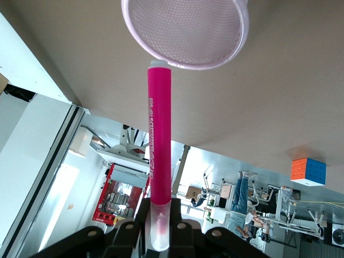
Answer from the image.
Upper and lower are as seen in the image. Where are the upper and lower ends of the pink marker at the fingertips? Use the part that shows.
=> (159,60) and (161,251)
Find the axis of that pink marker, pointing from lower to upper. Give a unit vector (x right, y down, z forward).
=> (-0.01, -0.99, -0.10)
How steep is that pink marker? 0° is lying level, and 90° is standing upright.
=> 60 deg
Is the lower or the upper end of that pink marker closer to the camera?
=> the upper end
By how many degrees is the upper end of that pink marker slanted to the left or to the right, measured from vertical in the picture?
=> 1 deg to the left
